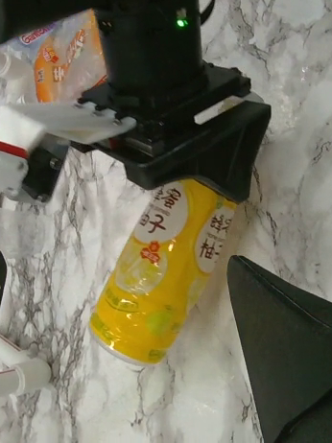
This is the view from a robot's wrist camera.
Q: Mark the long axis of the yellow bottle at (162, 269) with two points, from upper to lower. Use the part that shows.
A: (202, 184) and (121, 357)
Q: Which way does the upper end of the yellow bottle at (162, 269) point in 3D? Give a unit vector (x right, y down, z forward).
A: x=0.42, y=-0.90, z=0.12
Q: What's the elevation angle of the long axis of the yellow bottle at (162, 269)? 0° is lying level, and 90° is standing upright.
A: 13 degrees.
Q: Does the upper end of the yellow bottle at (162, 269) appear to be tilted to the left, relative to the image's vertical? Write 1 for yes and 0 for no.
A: 0
